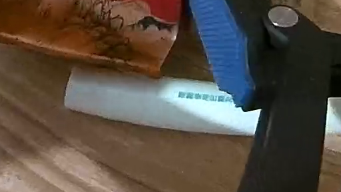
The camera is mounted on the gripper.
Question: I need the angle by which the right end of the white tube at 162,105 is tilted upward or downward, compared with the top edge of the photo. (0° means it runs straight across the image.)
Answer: 10° down.

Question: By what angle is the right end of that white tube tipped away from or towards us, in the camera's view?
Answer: 2° away.

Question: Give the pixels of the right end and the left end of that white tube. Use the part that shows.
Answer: 258,118 and 67,84

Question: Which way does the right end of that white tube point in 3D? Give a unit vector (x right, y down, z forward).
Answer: x=0.98, y=0.21, z=0.05

